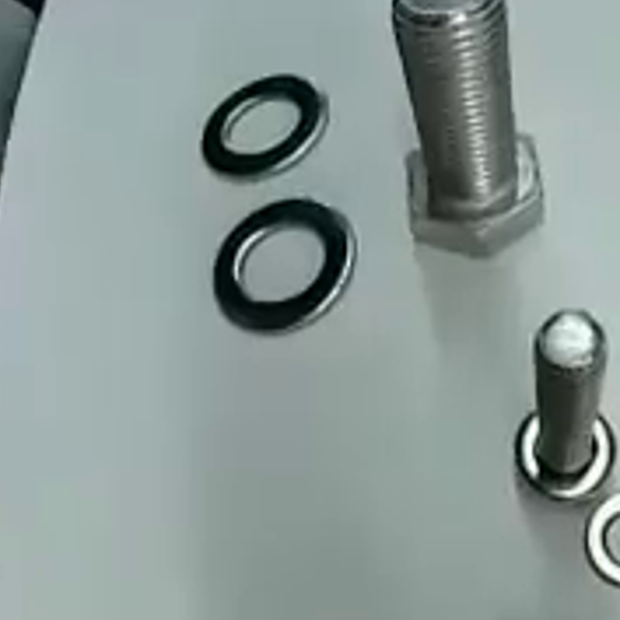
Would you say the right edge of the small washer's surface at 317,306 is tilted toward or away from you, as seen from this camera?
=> Toward.
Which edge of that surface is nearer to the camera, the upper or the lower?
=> Lower.
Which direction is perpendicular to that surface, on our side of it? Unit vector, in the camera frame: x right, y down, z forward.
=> x=-0.31, y=-0.44, z=-0.84
